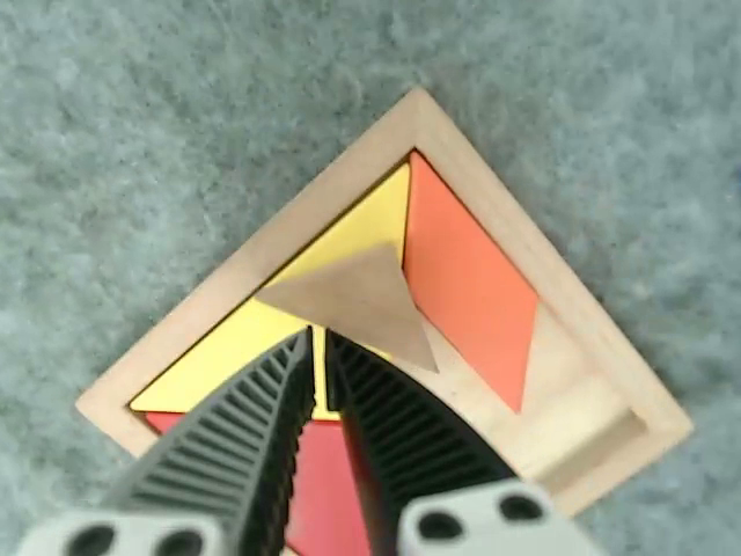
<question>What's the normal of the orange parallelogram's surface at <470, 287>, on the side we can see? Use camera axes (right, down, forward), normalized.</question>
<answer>(0.05, 0.33, -0.94)</answer>
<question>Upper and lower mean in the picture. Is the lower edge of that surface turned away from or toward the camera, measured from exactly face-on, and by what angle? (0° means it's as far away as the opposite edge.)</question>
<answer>21° away from the camera</answer>
